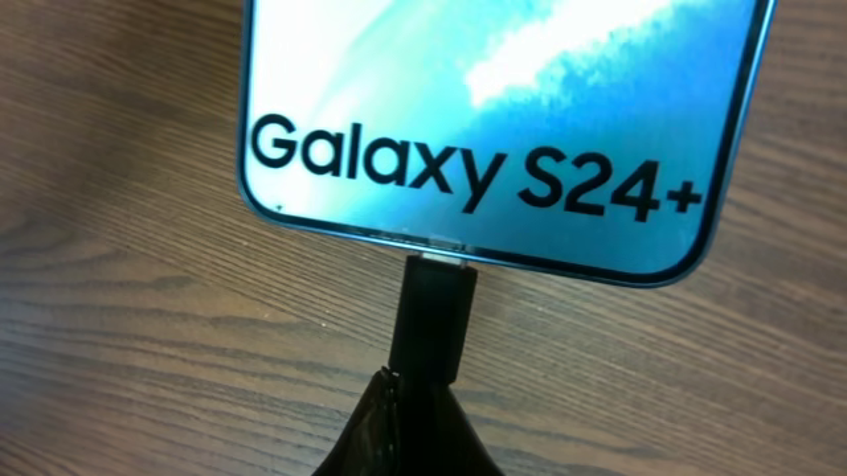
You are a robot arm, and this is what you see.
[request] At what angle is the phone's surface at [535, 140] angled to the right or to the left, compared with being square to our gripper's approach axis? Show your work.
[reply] Normal (right, down, forward): x=-0.19, y=0.17, z=-0.97
Fingers: x=0.00, y=-0.42, z=0.91
Result: to the left by 11 deg
